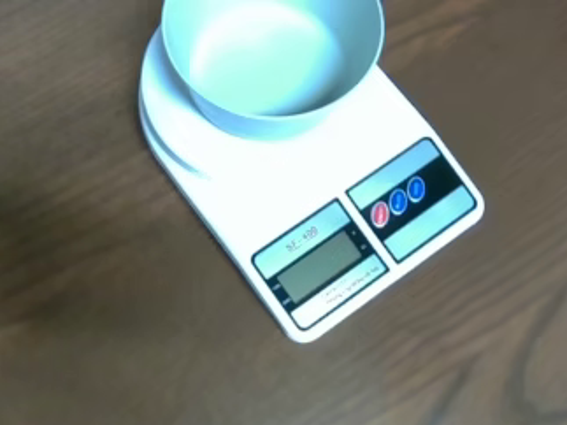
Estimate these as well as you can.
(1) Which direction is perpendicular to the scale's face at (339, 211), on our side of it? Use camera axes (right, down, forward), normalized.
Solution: [0.17, -0.31, -0.94]
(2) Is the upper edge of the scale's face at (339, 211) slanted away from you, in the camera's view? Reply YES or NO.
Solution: YES
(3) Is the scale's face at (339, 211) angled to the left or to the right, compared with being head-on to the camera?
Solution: to the right
